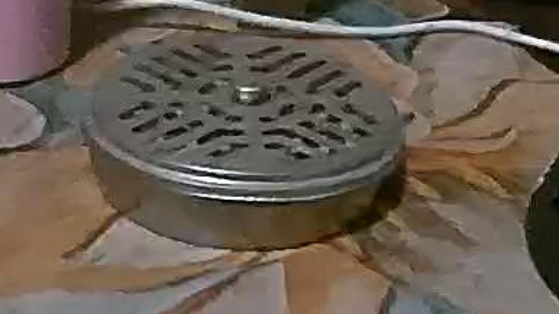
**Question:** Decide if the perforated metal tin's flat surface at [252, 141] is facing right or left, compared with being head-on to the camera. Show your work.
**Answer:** Normal (right, down, forward): (0.12, -0.82, -0.55)
Result: Right

